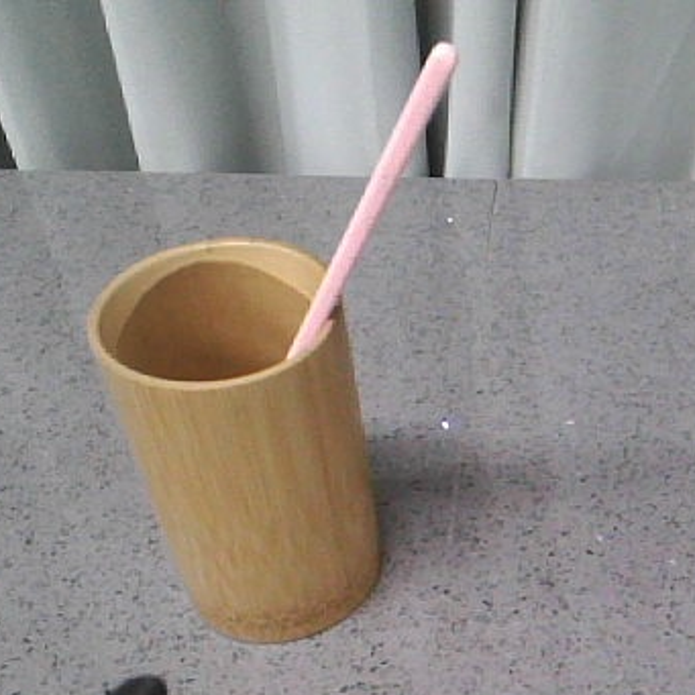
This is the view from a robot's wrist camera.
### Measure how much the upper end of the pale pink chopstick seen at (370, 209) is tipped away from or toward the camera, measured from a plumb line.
6° toward

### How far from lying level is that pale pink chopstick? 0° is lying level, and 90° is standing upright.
62°

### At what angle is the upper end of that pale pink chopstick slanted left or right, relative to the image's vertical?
26° right

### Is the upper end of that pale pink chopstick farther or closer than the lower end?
Closer

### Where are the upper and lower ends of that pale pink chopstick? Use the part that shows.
(450, 44) and (294, 362)

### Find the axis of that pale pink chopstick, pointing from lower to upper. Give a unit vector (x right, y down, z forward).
x=0.37, y=-0.69, z=-0.62

